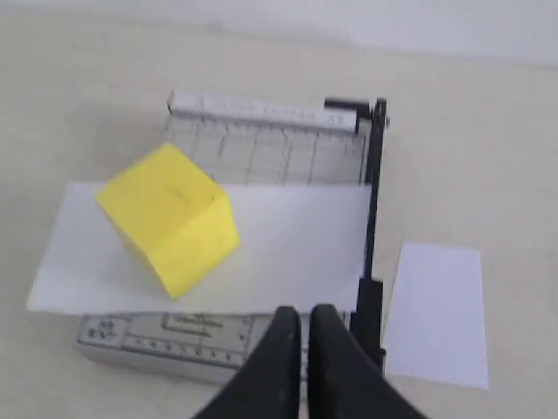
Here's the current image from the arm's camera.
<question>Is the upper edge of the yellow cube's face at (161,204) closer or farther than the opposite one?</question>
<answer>farther</answer>
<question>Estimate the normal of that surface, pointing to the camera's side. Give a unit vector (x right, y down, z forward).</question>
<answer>(-0.08, -0.58, -0.81)</answer>
